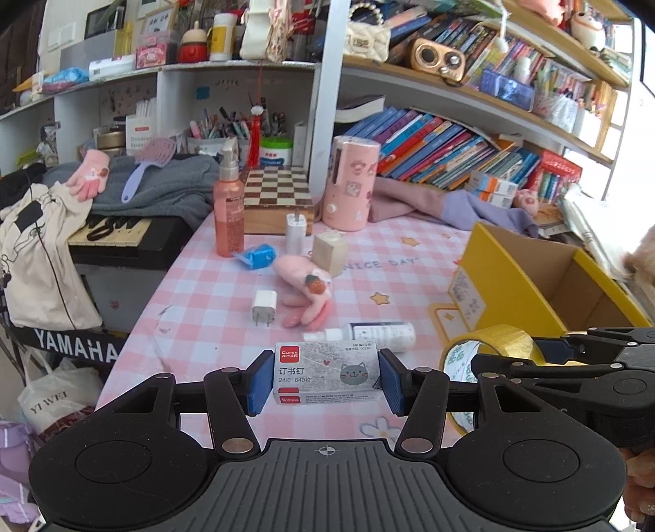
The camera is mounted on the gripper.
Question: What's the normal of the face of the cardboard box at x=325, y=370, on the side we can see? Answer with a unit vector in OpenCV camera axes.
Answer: (-0.04, -0.68, -0.74)

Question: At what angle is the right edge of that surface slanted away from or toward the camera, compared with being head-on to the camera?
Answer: Toward by 3°.

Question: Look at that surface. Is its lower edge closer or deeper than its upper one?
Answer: Closer.

